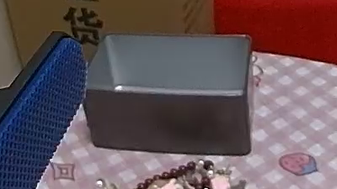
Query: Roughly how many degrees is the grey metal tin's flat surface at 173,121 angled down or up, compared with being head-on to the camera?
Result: Down by 41°.
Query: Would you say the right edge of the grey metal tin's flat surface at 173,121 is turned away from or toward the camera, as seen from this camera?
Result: Toward the camera.
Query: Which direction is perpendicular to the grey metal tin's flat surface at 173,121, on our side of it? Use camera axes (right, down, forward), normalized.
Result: x=-0.17, y=0.60, z=-0.78
